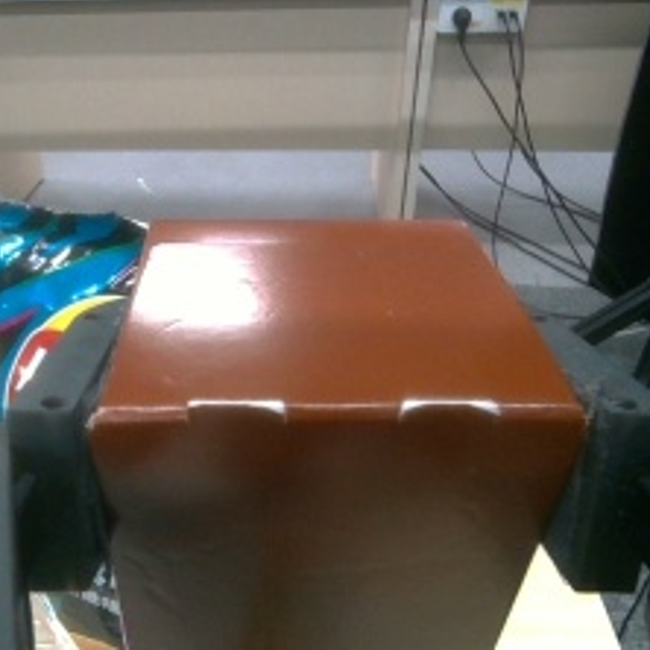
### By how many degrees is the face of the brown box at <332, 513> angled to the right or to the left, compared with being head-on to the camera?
Right by 11°

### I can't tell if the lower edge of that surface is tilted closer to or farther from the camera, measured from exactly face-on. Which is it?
Farther

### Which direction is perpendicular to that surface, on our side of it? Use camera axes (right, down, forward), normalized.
(0.13, 0.55, -0.83)

